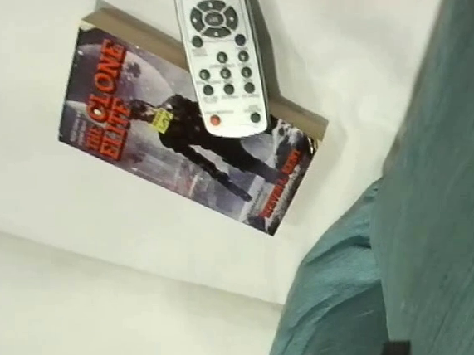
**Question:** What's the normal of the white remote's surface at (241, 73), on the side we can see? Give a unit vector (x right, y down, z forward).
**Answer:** x=-0.17, y=0.34, z=-0.93

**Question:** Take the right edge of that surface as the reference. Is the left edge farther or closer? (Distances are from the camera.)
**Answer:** Farther

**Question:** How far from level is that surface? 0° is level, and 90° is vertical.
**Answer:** 13 degrees

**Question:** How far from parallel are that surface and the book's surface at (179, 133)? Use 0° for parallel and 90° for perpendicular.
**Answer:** 11 degrees

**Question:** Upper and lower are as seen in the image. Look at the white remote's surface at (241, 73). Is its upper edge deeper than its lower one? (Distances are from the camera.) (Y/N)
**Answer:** N

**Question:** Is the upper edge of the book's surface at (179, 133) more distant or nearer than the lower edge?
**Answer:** Nearer

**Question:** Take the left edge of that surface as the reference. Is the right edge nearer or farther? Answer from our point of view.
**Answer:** Nearer

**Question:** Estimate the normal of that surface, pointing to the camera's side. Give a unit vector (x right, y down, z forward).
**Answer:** x=-0.25, y=0.49, z=-0.83

